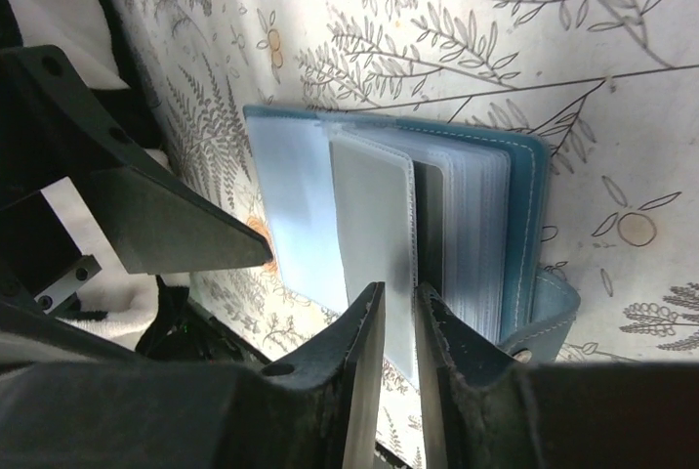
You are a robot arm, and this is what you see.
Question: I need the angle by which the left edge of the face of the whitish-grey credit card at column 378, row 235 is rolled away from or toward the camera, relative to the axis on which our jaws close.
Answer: away by 51°

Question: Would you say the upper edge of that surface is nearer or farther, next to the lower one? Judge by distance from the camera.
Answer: nearer

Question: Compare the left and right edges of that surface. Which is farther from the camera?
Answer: left

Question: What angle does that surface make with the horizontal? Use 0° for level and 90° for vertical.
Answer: 7°

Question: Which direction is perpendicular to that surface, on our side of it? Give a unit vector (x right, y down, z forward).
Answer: x=-0.84, y=0.32, z=-0.45

